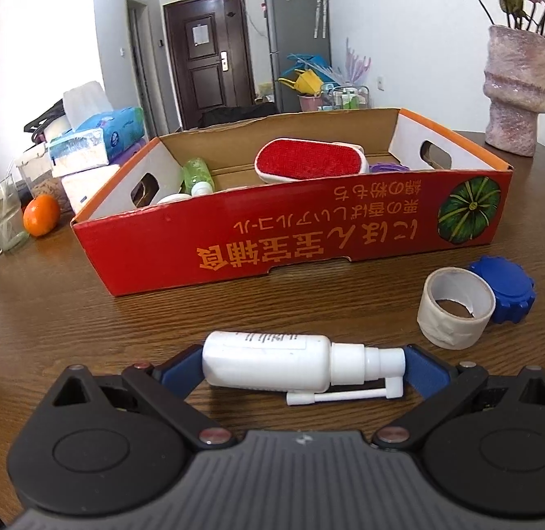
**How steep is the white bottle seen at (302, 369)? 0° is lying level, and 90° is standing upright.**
10 degrees.

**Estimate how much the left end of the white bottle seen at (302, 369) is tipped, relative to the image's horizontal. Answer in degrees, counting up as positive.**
7

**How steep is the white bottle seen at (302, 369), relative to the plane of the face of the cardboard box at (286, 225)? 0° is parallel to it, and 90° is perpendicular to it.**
13 degrees.

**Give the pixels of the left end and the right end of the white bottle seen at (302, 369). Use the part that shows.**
(202, 353) and (404, 377)

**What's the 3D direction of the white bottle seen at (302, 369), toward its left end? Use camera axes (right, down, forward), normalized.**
x=-0.99, y=-0.13, z=0.10

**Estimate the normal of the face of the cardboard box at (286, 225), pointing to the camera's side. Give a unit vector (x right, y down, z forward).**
x=0.06, y=0.66, z=-0.75

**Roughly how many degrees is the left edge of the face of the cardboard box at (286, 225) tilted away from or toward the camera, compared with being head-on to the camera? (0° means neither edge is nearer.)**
7 degrees toward.

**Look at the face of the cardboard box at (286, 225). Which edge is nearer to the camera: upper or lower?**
Upper.

